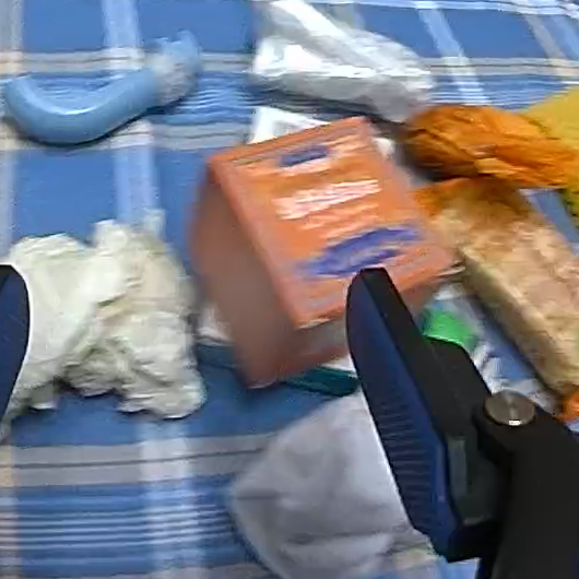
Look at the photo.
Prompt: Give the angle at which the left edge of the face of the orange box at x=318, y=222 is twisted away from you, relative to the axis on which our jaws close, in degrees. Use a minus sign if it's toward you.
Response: -8

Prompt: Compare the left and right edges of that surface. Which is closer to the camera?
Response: the left edge

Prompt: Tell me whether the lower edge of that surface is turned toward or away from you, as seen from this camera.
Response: toward me

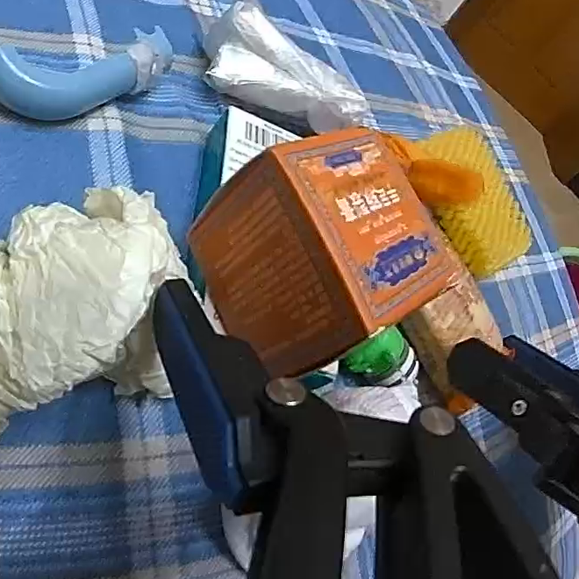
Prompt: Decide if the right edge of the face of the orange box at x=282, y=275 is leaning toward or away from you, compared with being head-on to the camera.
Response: toward me

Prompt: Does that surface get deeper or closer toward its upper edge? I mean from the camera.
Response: closer

